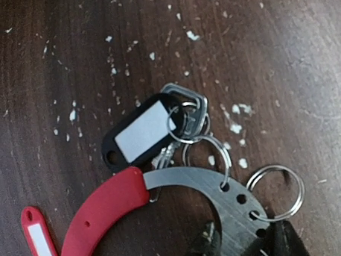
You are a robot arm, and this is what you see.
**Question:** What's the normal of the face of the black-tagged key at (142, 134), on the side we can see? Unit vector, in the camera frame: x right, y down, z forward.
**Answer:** [-0.35, -0.04, -0.94]

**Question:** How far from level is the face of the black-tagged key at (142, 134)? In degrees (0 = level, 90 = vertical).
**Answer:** 1 deg

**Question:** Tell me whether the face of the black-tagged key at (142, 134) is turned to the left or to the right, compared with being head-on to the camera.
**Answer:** Left

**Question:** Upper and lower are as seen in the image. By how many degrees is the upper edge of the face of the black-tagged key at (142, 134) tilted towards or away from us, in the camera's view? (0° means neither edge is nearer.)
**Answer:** Away by 1 deg

